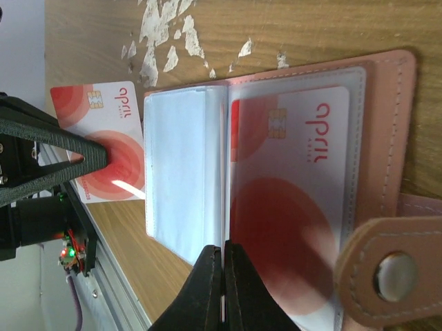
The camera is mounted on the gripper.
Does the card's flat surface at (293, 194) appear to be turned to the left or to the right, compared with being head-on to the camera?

Left

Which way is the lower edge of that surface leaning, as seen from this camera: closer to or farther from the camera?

Farther

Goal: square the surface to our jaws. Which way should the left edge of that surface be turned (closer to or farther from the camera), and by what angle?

Turn it 47 degrees closer to the camera

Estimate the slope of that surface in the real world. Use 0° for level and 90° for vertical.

2 degrees

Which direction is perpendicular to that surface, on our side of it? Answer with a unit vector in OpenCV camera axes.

(-0.73, 0.08, -0.68)

